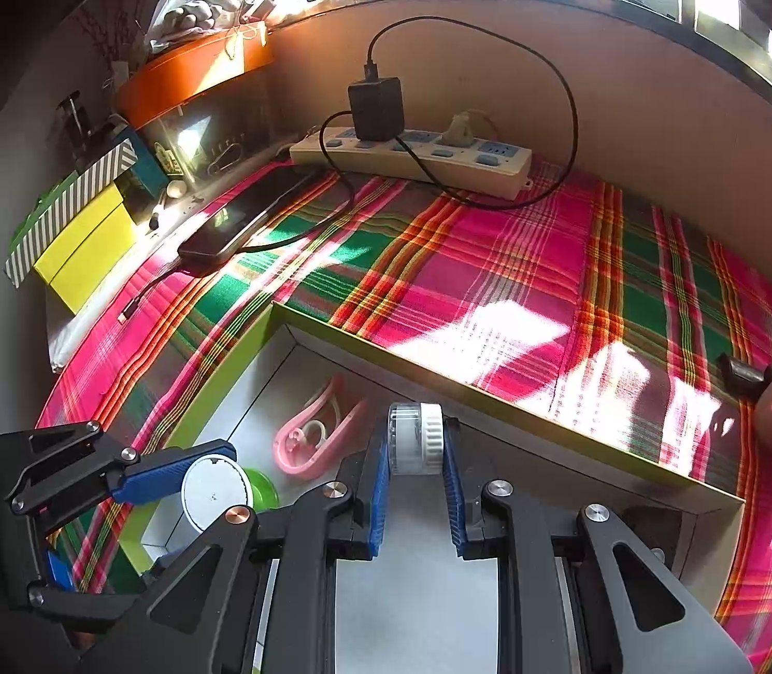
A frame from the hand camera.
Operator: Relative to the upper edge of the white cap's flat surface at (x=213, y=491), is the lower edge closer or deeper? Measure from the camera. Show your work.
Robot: Normal (right, down, forward): x=0.00, y=-0.57, z=-0.82
Result: Closer
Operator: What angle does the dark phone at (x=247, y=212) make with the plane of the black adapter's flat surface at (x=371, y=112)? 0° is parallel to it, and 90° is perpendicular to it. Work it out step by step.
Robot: Ends: right (x=317, y=159); left (x=184, y=272)
Axis, left to right (right, down, forward): x=0.45, y=-0.75, z=0.49
Other normal: x=-0.35, y=0.80, z=-0.49
Result: 84 degrees
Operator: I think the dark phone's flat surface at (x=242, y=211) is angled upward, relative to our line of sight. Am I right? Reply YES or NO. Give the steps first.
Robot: Normal (right, down, forward): x=-0.12, y=-0.60, z=-0.79
Result: YES
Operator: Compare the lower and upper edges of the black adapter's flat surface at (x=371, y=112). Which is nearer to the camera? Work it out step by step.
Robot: Normal (right, down, forward): x=-0.35, y=0.80, z=-0.49
Result: The upper edge
